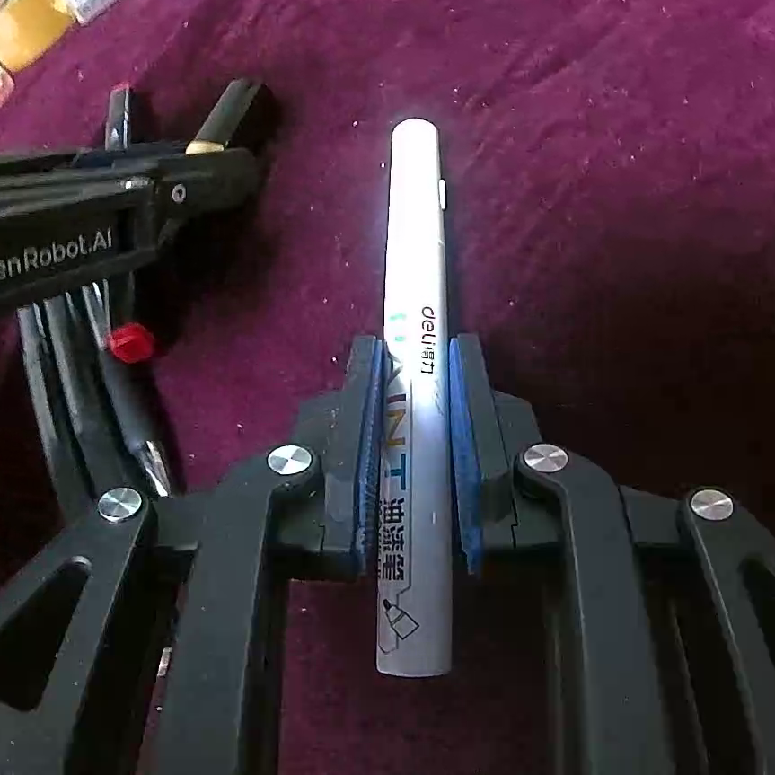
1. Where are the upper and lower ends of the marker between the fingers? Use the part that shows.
[414, 119] and [412, 676]
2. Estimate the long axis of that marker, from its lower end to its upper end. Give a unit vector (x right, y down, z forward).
x=0.03, y=-0.94, z=0.34
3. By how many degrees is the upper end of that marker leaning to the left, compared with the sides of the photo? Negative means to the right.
0
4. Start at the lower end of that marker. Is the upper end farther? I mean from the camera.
yep
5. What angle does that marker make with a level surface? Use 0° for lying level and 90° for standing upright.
4 deg
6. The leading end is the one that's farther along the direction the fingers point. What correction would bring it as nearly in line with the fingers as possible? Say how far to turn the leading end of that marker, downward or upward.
turn it downward by 37 deg
